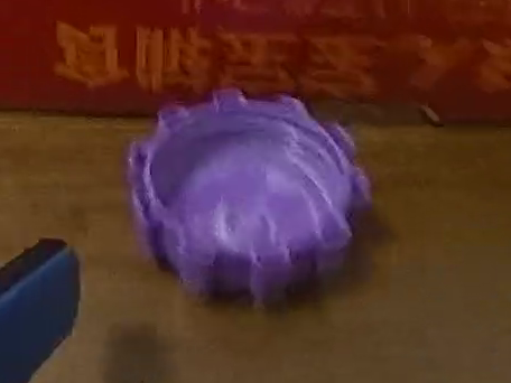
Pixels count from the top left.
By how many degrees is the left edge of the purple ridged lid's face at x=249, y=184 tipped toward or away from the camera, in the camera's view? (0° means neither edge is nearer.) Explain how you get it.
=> Normal (right, down, forward): (0.02, -0.62, -0.79)
Result: 1° toward
